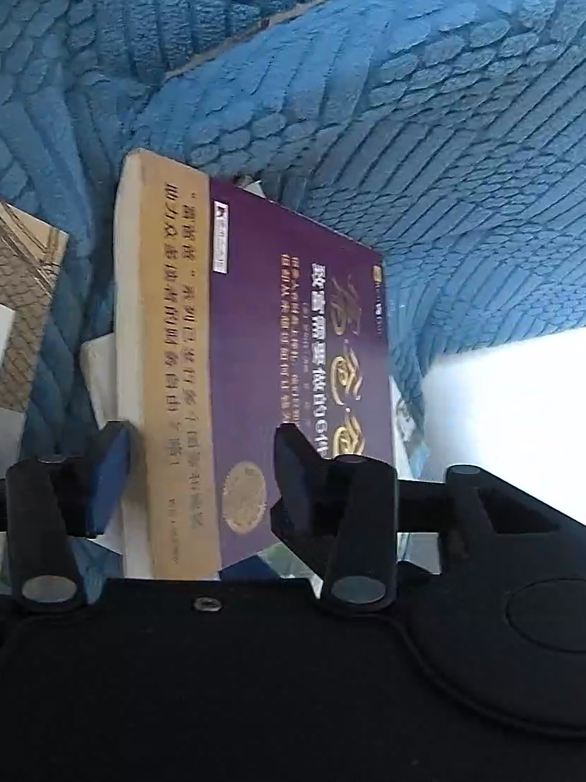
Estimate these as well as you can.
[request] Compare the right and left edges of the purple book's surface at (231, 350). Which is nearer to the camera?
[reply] The left edge
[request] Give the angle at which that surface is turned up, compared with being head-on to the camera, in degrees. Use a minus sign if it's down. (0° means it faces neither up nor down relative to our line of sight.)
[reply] 3
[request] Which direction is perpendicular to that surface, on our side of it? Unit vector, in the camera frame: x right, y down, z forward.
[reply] (0.85, 0.01, -0.52)
